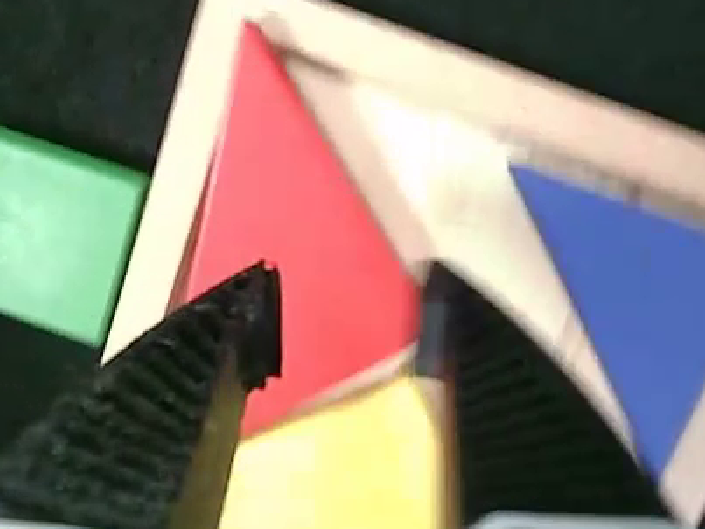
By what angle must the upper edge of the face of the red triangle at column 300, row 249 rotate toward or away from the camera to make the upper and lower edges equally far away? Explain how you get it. Normal (right, down, forward): x=-0.10, y=0.30, z=-0.95
Result: Turn it 17 degrees away from the camera
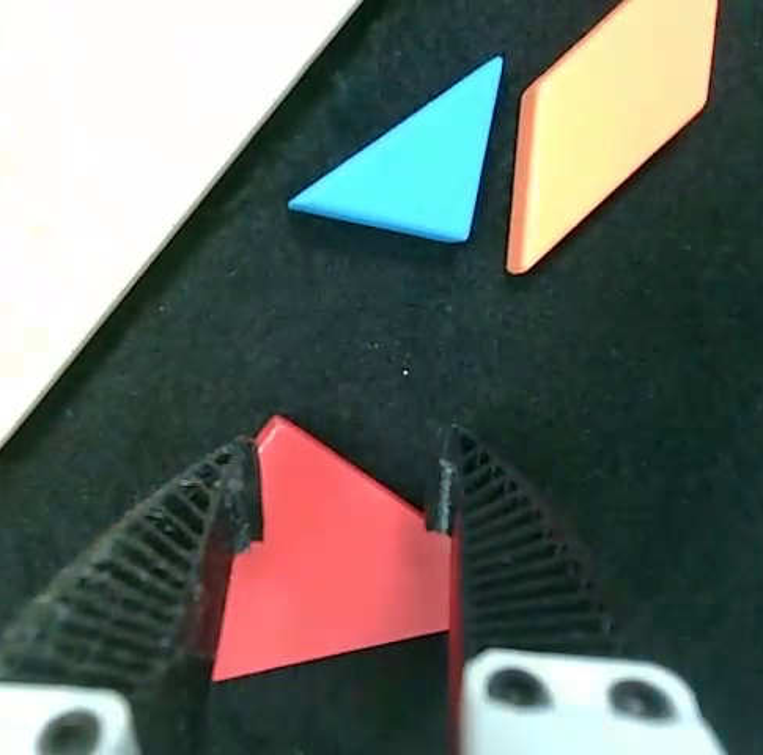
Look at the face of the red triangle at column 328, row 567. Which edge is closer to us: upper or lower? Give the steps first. Normal (right, down, forward): x=0.23, y=0.15, z=-0.96
Result: The upper edge
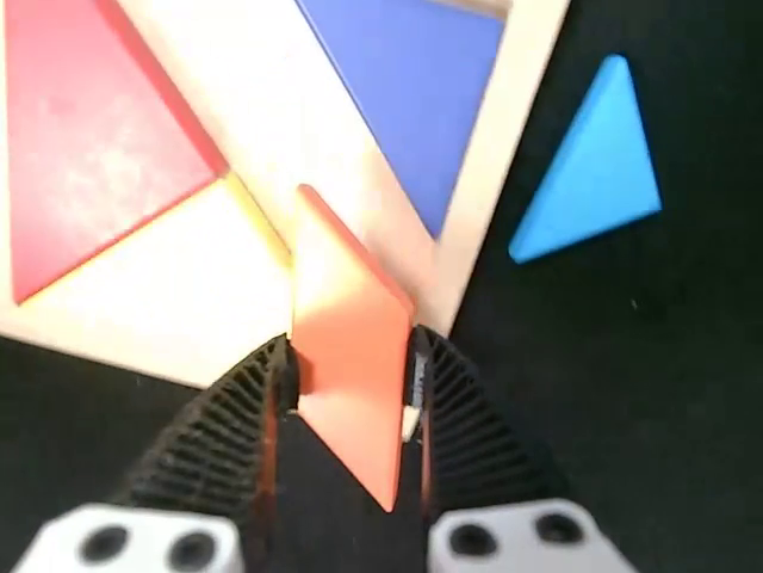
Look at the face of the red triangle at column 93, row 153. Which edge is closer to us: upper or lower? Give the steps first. Normal (right, down, forward): x=-0.08, y=0.41, z=-0.91
Result: The upper edge
